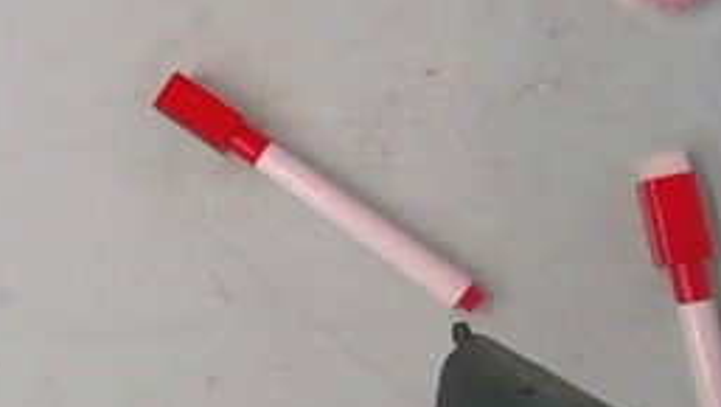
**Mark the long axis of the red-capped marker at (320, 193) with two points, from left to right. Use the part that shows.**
(164, 86) and (481, 304)

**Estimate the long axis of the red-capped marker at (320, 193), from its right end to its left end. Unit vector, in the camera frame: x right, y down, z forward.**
x=-0.82, y=-0.57, z=-0.01

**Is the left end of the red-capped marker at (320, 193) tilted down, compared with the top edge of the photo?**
no

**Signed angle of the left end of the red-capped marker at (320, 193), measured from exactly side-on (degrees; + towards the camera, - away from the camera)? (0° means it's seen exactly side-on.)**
-1

